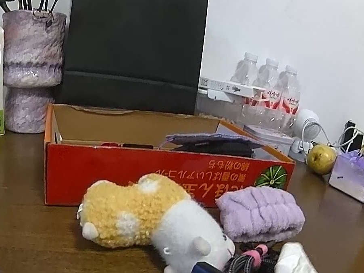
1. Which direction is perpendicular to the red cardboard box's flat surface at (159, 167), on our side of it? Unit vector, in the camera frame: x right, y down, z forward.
(0.36, 0.35, -0.86)
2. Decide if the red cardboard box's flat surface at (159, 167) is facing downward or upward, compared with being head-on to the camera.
down
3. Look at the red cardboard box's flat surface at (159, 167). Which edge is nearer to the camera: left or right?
left
